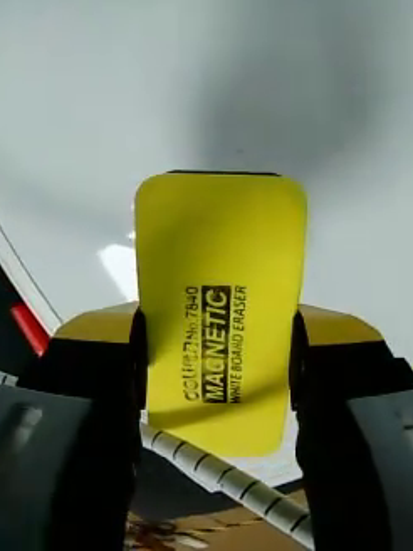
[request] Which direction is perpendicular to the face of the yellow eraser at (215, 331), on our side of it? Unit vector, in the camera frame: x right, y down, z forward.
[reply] (-0.03, 0.33, -0.94)
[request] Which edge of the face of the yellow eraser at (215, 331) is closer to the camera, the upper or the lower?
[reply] upper
